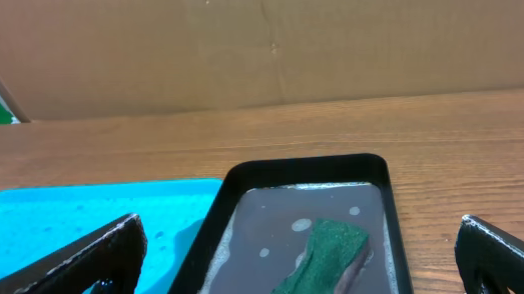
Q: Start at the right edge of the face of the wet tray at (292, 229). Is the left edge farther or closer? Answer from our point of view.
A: Farther.
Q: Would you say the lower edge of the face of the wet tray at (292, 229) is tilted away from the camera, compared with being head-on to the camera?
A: Nope.
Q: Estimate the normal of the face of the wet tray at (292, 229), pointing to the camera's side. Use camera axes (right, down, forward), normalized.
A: (-0.20, -0.85, -0.49)
